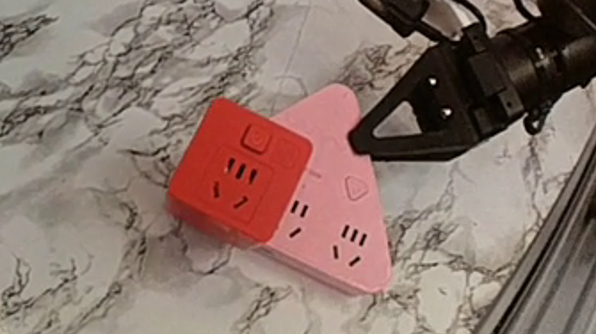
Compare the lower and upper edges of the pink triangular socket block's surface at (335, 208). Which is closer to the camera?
The lower edge.
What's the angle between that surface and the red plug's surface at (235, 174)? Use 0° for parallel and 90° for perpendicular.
4°.
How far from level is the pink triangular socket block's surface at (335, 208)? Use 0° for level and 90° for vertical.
22°.
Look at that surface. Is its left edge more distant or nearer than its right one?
Nearer.
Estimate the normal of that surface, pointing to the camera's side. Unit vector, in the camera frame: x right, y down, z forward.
x=0.24, y=-0.24, z=-0.94
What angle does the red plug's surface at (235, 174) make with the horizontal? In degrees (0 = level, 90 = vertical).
25°.
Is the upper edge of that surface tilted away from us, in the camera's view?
Yep.
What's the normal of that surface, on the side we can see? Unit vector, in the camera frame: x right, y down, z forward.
x=0.19, y=-0.20, z=-0.96
